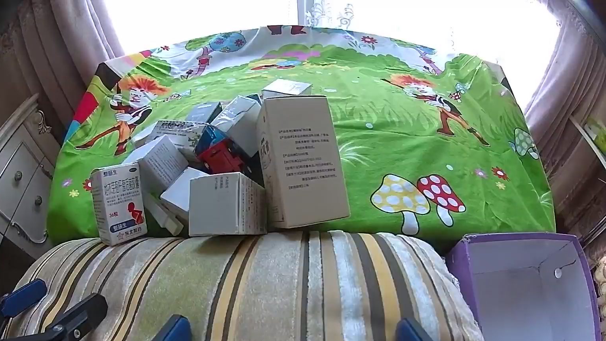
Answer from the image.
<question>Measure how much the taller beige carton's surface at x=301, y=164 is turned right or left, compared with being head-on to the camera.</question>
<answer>Right by 18 degrees.</answer>
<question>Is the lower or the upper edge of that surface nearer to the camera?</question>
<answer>Lower.</answer>
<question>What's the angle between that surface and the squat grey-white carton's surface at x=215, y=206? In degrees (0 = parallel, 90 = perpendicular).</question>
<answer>27 degrees.</answer>
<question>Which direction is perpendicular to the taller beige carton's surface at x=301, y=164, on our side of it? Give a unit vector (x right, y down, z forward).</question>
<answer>[0.31, -0.20, -0.93]</answer>
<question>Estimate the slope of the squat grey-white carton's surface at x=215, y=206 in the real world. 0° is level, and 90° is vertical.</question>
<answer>34 degrees.</answer>
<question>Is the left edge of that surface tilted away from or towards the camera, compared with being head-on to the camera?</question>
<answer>Away.</answer>
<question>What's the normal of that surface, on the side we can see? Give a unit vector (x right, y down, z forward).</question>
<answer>[-0.15, -0.23, -0.96]</answer>
